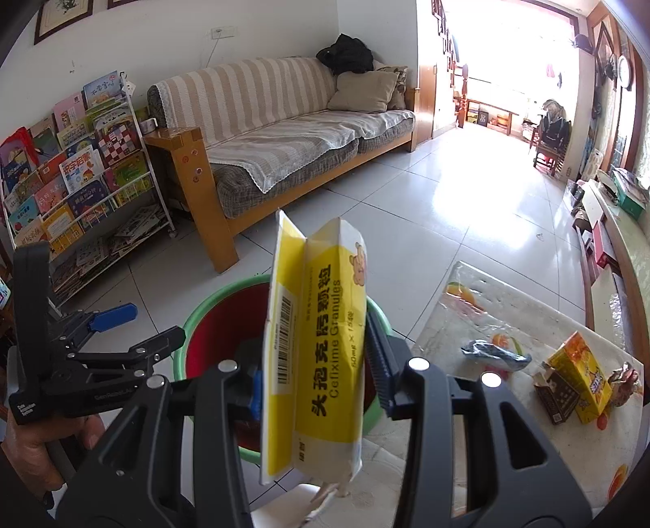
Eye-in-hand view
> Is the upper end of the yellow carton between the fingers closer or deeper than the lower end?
Deeper
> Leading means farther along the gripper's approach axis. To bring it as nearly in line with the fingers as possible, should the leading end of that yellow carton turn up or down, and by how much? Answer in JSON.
{"turn": "down", "degrees": 42}
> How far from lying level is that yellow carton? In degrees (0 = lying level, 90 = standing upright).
14 deg
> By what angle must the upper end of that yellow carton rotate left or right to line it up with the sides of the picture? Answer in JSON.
{"turn": "left", "degrees": 2}
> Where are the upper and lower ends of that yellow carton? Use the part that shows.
319,212 and 310,487
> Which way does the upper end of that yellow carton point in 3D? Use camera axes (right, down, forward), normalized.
x=0.02, y=-0.86, z=0.51
